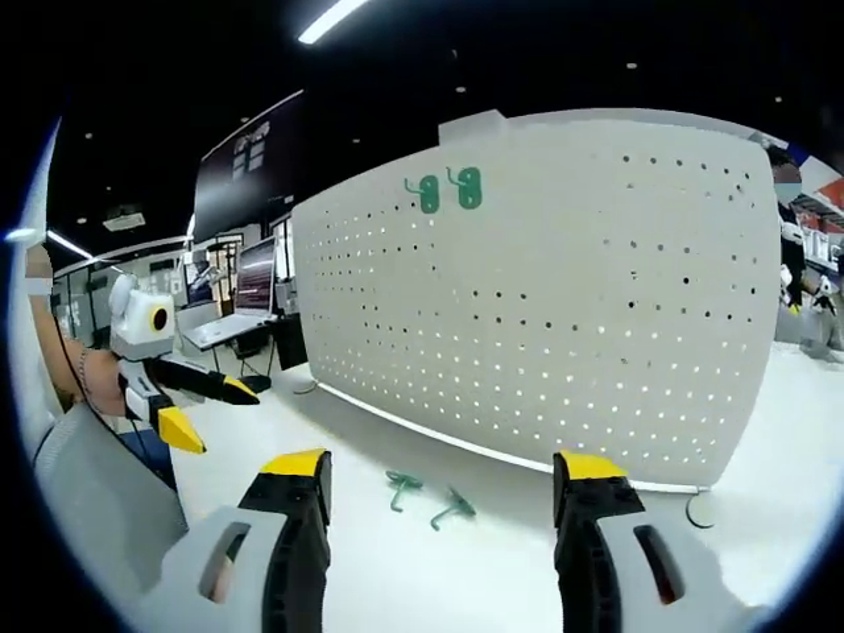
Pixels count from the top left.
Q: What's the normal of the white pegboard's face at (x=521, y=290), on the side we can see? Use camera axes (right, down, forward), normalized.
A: x=-0.61, y=0.21, z=-0.76
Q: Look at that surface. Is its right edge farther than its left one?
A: No
